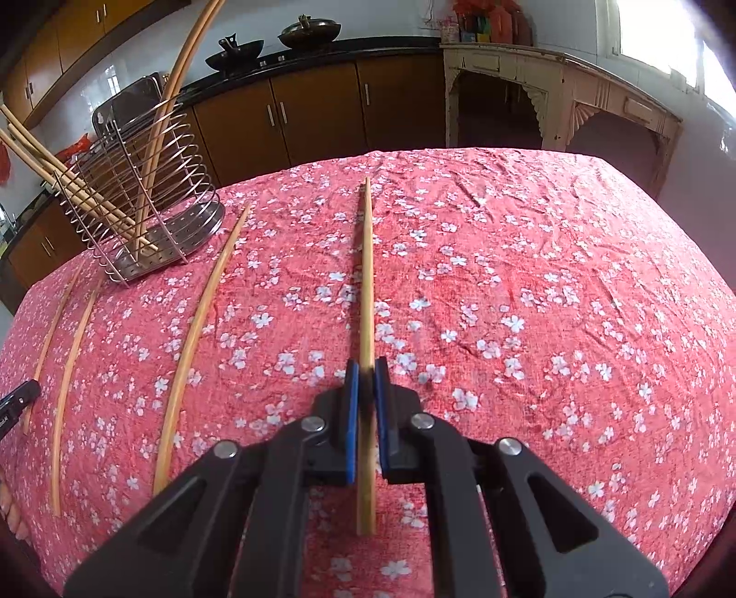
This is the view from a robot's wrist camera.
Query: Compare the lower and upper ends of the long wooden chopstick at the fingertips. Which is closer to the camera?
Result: Lower
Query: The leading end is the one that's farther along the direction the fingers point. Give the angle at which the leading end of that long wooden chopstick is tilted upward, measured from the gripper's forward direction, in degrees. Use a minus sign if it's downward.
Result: 34
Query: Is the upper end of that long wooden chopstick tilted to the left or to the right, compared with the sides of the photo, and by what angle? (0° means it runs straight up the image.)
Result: 0°
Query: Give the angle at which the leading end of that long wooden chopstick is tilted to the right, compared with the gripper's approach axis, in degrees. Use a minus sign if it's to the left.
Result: 0
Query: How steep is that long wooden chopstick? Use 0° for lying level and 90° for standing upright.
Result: 1°
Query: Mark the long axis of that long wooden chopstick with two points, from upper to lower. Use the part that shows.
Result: (367, 177) and (367, 535)
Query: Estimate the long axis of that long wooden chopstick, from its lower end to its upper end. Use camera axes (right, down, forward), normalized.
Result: x=0.00, y=-0.75, z=0.66
